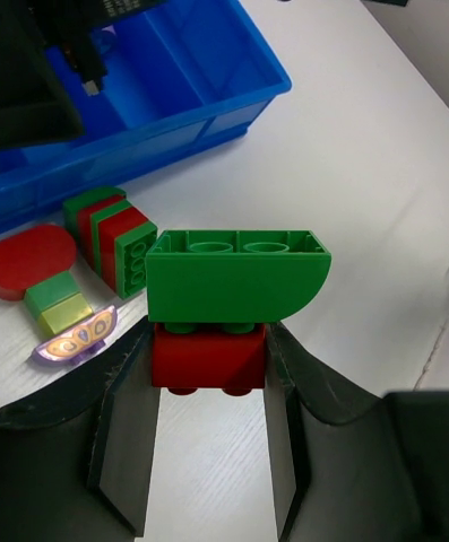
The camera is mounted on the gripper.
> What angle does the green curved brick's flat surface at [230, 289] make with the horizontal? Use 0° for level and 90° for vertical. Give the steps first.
Normal (right, down, forward): (-0.01, 0.34, -0.94)
Up: (0.44, -0.32, -0.84)
Result: 48°.
